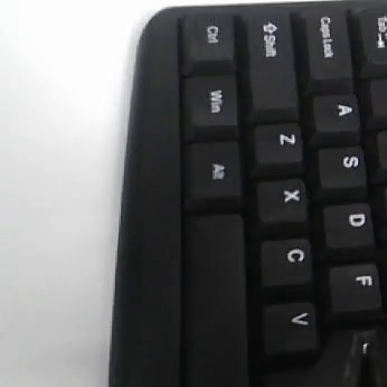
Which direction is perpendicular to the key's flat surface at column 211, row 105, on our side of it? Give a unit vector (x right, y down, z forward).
(-0.26, -0.42, -0.87)
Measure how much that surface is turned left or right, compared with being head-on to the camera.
15° left
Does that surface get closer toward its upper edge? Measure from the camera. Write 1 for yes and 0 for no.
0
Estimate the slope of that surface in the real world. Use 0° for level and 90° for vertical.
2°
